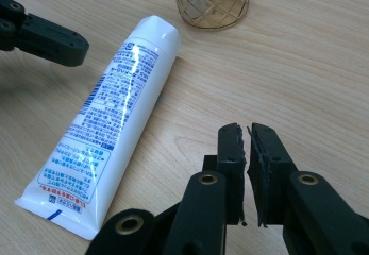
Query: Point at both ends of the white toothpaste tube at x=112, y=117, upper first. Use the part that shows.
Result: x=166, y=22 and x=48, y=230
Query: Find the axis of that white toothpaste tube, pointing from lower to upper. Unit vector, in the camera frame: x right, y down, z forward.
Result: (0.40, -0.89, 0.23)
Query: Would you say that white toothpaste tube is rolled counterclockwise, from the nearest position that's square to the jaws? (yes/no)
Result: no
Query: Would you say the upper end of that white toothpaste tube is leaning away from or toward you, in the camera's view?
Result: away from me
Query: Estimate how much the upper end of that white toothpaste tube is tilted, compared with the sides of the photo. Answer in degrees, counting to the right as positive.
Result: 30
